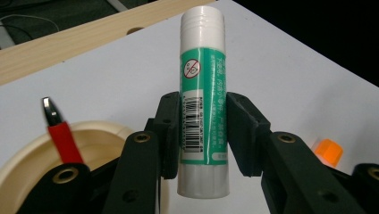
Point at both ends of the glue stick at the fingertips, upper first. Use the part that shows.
(203, 6) and (204, 198)
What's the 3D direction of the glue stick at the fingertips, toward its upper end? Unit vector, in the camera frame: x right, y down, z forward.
x=0.00, y=-0.99, z=0.11
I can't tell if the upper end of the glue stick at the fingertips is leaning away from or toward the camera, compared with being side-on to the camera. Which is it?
away
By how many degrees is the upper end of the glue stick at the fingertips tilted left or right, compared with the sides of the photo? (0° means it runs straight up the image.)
0 deg
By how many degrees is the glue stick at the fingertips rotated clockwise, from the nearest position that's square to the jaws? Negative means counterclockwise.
0
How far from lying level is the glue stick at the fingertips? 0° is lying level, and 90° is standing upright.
28 deg
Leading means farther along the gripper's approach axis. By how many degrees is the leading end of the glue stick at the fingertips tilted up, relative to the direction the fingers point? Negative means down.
66
